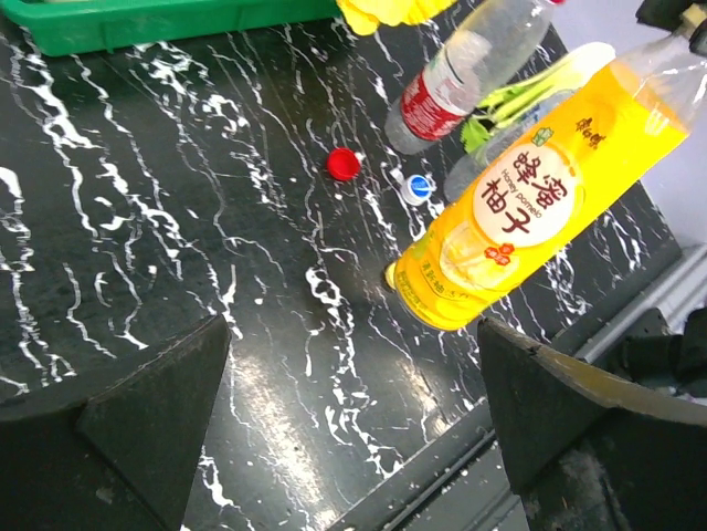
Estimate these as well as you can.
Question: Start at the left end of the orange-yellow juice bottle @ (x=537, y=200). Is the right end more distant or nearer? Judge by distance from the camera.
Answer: nearer

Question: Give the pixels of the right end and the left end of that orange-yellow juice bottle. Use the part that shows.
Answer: (x=704, y=42) and (x=416, y=316)

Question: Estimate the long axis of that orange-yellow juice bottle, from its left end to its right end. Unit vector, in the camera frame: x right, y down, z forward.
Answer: [0.50, -0.62, -0.60]

